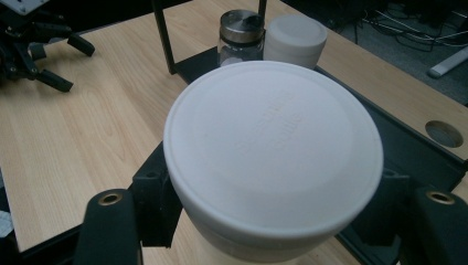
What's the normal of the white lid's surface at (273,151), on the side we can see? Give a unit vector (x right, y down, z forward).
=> [0.04, -0.58, -0.81]
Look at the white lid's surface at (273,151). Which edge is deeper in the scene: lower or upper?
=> Upper
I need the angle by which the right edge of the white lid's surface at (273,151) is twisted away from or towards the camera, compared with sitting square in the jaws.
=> Away by 2 deg
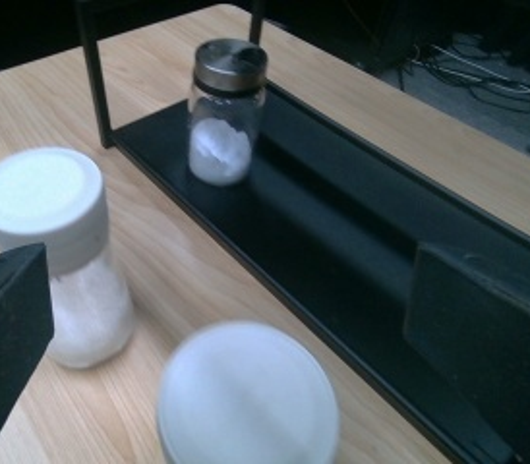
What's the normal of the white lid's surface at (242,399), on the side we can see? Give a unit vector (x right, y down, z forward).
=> [0.11, -0.68, -0.72]
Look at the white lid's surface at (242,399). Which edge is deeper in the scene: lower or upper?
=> Upper
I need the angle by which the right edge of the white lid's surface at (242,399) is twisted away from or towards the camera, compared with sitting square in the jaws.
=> Towards by 2 deg
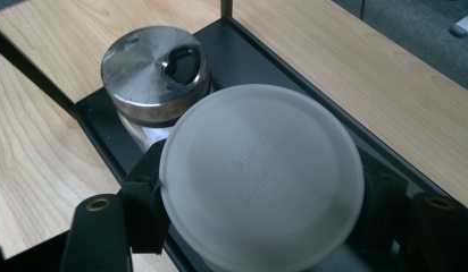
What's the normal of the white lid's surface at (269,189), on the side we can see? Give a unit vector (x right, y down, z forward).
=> [0.00, -0.50, -0.87]
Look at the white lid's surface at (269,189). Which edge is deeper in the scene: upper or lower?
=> Upper
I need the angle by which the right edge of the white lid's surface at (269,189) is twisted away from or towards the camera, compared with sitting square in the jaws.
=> Towards by 2 deg
